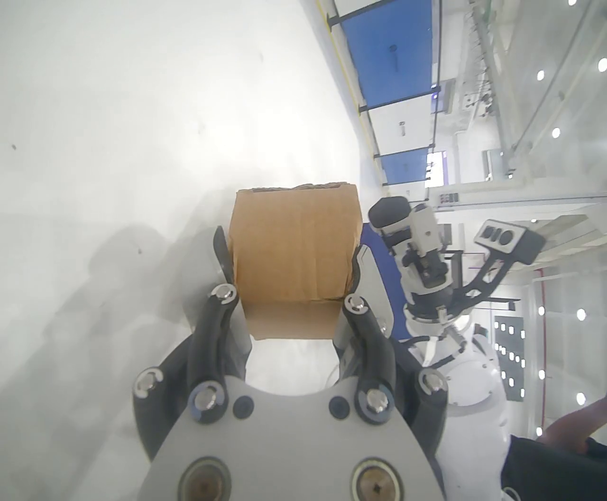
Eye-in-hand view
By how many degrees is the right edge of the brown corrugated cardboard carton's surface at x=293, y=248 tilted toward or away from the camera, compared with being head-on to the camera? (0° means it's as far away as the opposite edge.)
0°

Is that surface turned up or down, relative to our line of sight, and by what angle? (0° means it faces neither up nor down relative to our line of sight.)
19° up

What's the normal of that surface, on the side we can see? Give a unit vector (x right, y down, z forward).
[0.04, -0.31, -0.95]

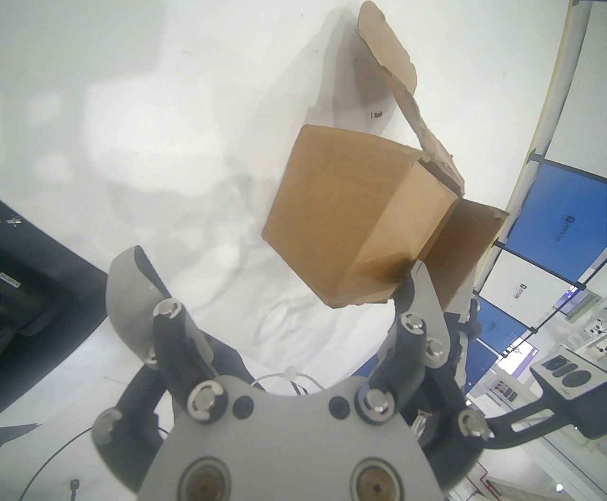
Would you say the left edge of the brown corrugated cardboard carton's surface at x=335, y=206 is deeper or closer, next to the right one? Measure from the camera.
deeper

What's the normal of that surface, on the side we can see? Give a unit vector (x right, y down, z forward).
[-0.70, -0.04, -0.71]

